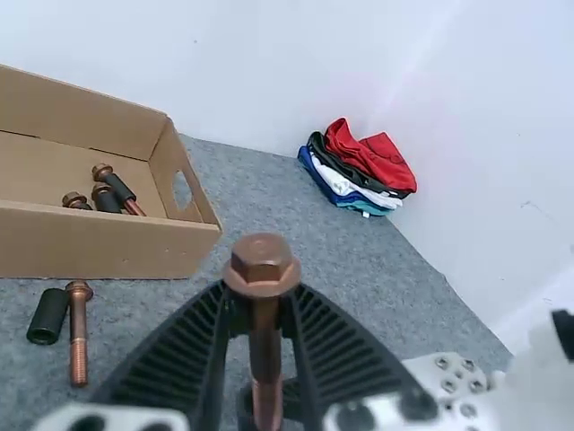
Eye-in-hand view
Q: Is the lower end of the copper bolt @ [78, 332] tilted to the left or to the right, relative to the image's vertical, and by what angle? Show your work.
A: Ends: lower [78, 387]; upper [78, 280]
Result: 0 deg.
